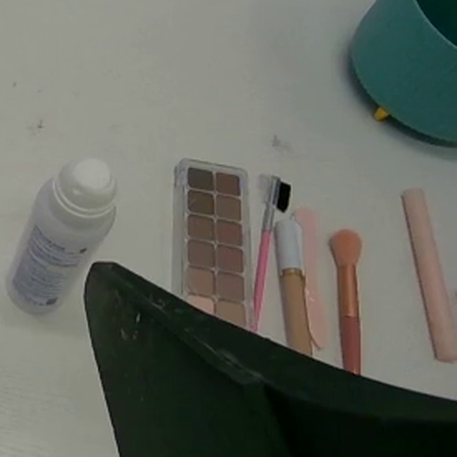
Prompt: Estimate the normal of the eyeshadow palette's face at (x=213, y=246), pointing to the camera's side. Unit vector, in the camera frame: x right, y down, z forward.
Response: x=0.40, y=-0.42, z=-0.81

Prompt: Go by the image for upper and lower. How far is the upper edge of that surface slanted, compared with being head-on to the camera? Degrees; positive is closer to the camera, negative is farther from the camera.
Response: -26

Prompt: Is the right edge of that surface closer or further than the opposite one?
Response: Further.

